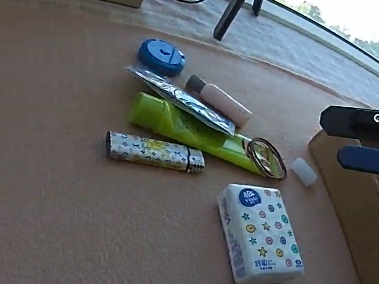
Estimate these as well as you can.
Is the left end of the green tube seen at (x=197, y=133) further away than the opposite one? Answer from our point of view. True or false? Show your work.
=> Ends: left (x=132, y=103); right (x=262, y=166)
Axis, right to left (right, down, forward): [-0.83, -0.38, -0.41]
Result: false
